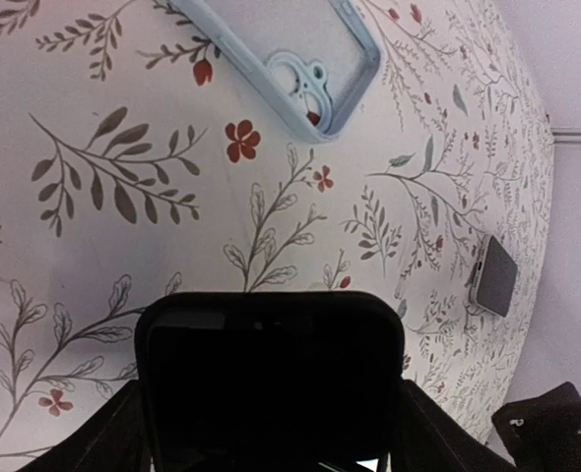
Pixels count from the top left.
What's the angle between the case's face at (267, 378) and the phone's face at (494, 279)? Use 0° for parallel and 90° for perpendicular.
29 degrees

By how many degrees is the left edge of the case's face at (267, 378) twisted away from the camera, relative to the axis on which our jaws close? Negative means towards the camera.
-4

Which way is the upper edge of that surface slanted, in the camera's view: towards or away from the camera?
Towards

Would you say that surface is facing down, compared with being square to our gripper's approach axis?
No

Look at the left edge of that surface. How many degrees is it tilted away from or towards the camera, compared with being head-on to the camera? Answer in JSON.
{"direction": "towards", "degrees": 4}

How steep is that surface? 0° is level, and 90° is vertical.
30 degrees

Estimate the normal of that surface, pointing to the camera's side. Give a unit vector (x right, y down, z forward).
[0.13, 0.13, -0.98]

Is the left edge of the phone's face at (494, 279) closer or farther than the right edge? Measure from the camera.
Closer

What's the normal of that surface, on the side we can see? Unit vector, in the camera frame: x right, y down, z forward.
[0.59, 0.12, -0.80]

